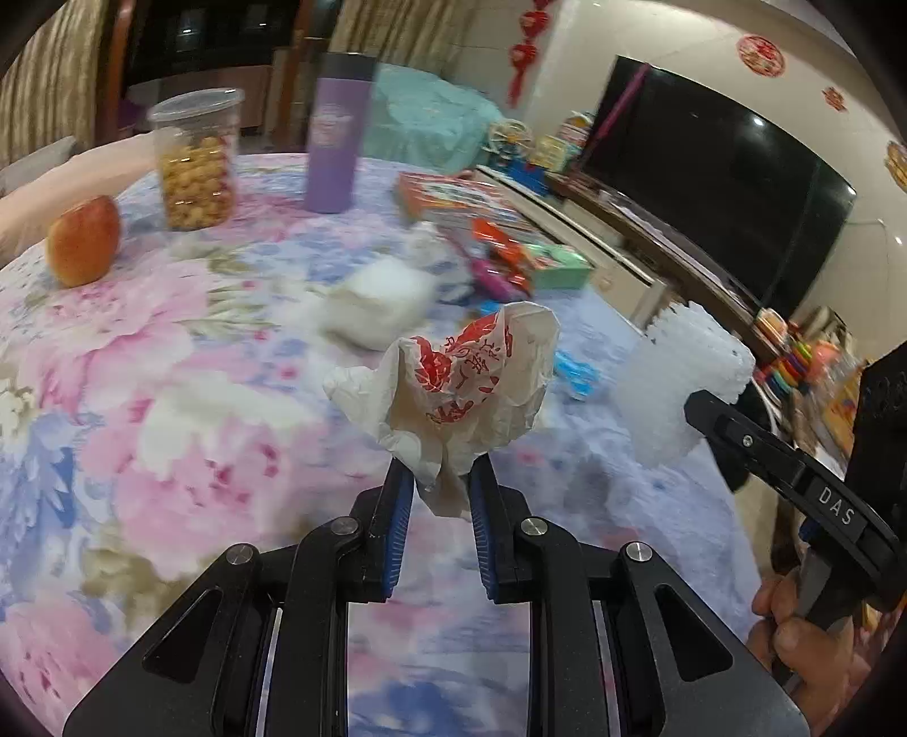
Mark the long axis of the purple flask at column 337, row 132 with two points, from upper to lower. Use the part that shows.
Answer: column 357, row 54 and column 323, row 213
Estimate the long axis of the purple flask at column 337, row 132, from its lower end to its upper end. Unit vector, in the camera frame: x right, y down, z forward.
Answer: (0.31, -0.69, -0.65)
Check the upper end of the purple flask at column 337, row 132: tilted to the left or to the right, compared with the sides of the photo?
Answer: right
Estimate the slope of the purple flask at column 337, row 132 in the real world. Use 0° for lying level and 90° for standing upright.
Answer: 87 deg
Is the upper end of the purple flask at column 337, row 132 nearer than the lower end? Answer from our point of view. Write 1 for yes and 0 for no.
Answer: 1
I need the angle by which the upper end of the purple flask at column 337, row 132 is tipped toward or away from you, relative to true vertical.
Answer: away by 1 deg
